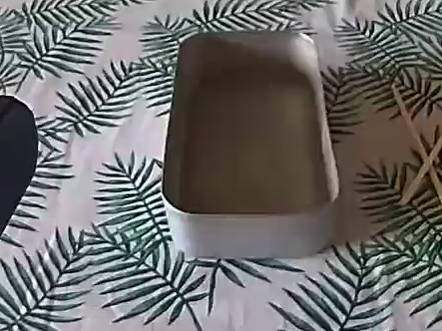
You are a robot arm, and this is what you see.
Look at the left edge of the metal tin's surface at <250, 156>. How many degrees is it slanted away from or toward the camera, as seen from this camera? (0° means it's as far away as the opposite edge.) 0°.
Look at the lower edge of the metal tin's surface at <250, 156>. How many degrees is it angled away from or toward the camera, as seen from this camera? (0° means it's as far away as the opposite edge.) Toward the camera by 42°.
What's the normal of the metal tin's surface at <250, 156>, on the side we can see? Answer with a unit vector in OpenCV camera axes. x=-0.03, y=-0.66, z=-0.75
